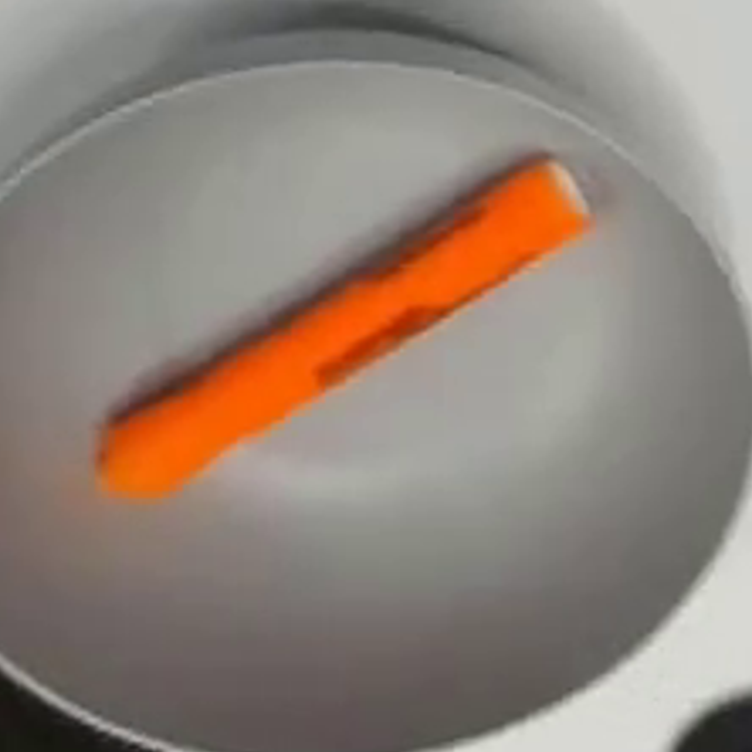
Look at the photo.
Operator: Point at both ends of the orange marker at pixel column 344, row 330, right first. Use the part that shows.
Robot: column 573, row 187 and column 99, row 482
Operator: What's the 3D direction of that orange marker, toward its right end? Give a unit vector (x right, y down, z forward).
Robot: x=0.80, y=-0.52, z=-0.30
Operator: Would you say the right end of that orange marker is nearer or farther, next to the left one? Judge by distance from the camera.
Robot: Nearer
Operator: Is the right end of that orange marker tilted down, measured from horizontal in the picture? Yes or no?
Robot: No
